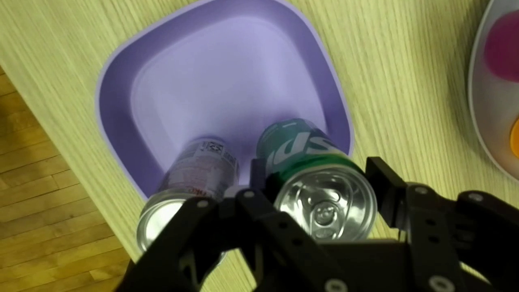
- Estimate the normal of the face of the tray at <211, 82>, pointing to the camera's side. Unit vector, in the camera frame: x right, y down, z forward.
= [0.01, 0.30, -0.96]
